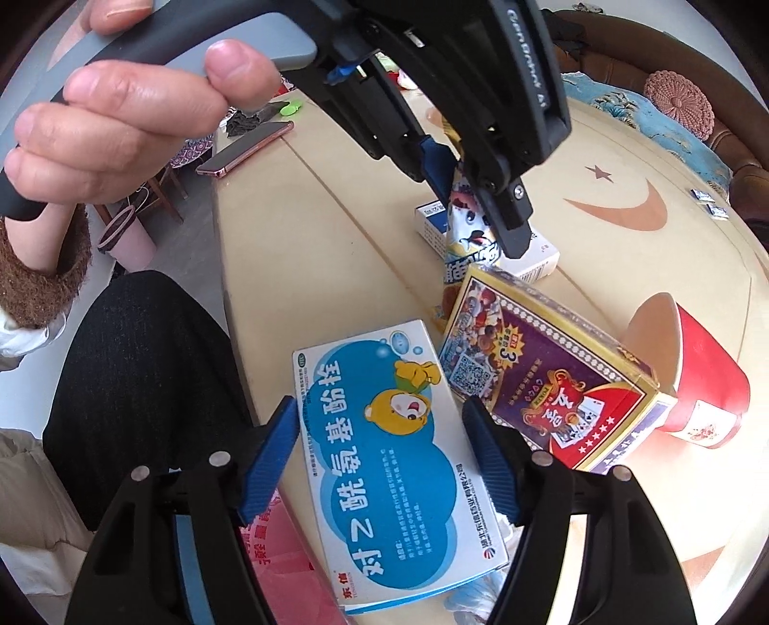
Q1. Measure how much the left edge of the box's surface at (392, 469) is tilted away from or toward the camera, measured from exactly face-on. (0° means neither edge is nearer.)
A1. 4 degrees away from the camera

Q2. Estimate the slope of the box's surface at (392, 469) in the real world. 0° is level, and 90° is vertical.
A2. 7 degrees

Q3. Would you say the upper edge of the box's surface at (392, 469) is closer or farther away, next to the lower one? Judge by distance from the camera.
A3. Farther away

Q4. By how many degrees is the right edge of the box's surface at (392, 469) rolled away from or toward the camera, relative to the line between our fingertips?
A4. 7 degrees toward the camera

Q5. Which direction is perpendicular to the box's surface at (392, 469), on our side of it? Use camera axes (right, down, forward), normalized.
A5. x=-0.10, y=-0.65, z=-0.76

